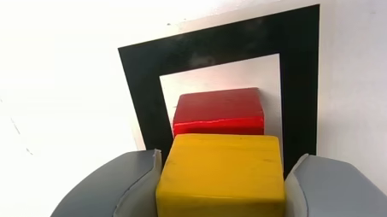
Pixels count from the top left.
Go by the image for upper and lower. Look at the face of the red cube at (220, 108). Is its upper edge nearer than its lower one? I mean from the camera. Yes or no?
no

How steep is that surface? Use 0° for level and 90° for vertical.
89 deg

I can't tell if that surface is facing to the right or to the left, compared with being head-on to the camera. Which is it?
left

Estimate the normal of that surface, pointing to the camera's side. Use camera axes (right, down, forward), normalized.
(-0.12, -0.92, -0.37)

